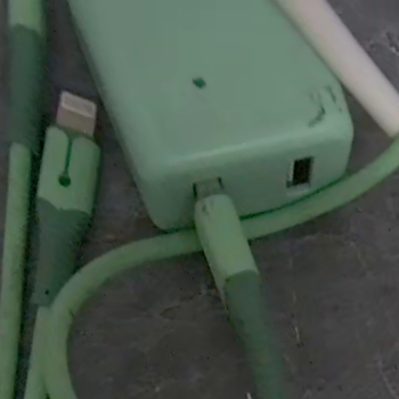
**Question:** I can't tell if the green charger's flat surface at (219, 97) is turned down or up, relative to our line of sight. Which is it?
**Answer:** Up

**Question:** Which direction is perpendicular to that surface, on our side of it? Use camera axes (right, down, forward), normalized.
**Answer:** x=-0.01, y=-0.36, z=-0.93

